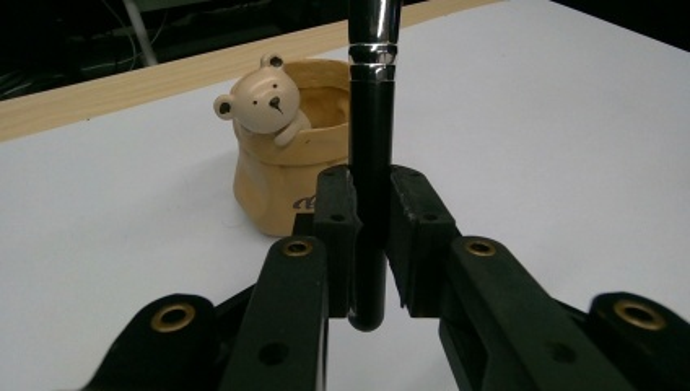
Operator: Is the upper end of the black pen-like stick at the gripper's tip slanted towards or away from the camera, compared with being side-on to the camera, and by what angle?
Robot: Towards the camera by 10°
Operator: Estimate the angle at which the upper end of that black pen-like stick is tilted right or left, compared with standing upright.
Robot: Left by 8°
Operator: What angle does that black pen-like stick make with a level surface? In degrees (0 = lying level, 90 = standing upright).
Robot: 54°
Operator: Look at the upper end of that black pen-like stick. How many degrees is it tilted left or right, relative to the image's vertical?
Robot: Right by 1°
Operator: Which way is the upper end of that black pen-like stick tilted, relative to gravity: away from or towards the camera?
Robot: Away from the camera
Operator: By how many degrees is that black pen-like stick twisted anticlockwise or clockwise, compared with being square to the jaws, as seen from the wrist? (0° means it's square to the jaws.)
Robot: 0°
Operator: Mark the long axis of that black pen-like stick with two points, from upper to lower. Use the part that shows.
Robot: (374, 0) and (369, 330)
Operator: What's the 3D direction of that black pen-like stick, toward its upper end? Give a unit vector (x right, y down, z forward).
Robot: x=0.00, y=-0.98, z=-0.22
